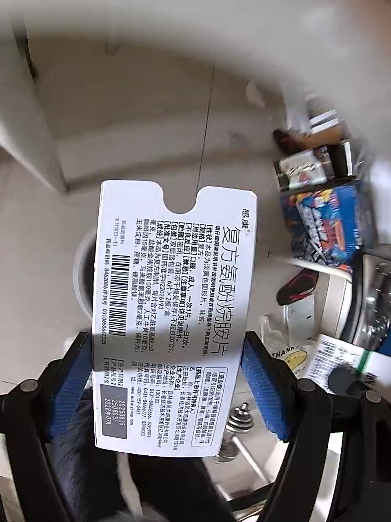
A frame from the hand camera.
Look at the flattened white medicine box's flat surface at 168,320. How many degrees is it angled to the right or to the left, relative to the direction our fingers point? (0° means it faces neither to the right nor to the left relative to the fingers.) Left by 1°
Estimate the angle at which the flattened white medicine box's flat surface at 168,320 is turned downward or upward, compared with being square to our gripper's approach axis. Up by 14°
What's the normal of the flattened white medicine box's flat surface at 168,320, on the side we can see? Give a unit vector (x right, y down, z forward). [0.12, 0.00, -0.99]
